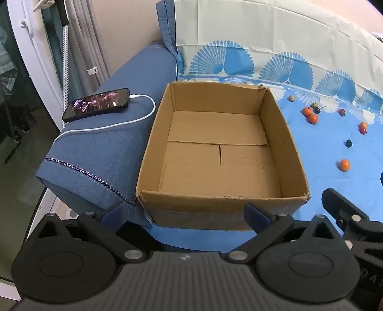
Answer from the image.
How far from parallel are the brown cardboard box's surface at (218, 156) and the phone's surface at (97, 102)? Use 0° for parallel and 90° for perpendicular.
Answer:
3°
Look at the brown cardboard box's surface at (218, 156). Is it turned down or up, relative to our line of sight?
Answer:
up
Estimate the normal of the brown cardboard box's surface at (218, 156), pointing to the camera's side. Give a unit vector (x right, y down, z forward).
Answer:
(-0.03, -0.62, -0.78)
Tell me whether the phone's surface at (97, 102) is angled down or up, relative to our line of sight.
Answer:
up
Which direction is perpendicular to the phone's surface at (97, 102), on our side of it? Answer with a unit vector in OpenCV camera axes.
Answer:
(0.02, -0.61, -0.79)
